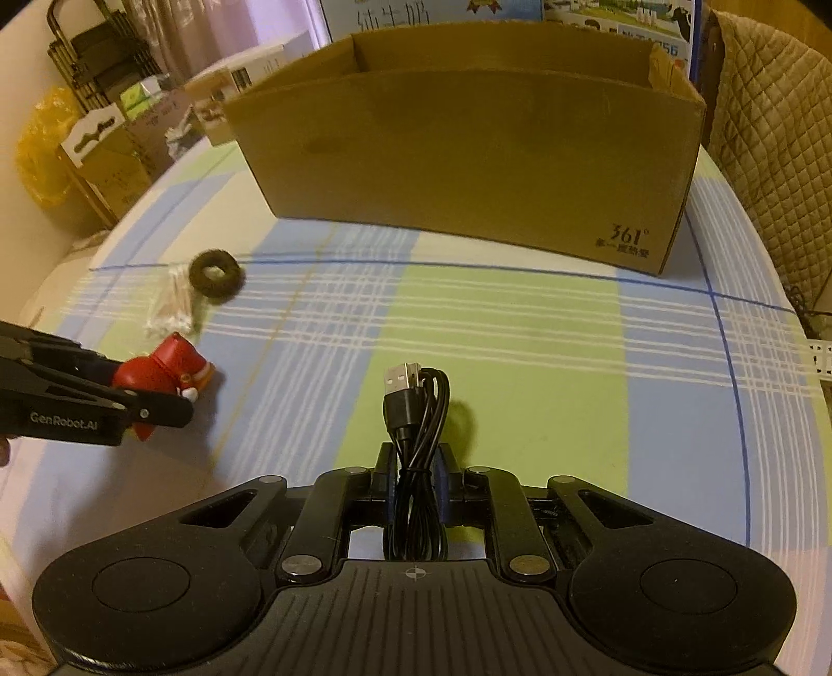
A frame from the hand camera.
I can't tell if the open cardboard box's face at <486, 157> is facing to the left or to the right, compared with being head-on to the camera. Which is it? To the left
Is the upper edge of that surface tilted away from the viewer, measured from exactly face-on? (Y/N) N
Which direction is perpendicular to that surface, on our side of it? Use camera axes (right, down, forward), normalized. x=-0.37, y=0.79, z=-0.48
